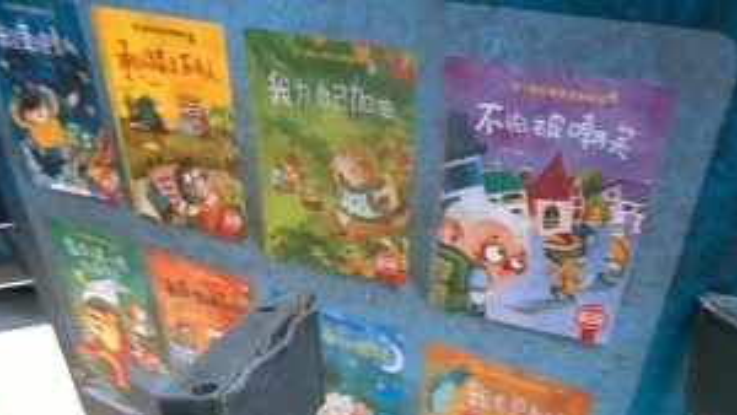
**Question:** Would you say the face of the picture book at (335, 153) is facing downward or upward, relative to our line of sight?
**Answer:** down

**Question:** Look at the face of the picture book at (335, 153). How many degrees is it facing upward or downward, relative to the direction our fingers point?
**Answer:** down by 6 deg

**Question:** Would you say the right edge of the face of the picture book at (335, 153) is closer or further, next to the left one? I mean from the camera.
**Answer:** closer

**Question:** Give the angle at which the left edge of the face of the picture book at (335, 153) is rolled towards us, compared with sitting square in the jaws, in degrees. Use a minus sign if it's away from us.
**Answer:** -22

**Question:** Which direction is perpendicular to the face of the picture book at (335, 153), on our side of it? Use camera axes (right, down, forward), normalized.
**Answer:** [-0.50, 0.24, -0.83]

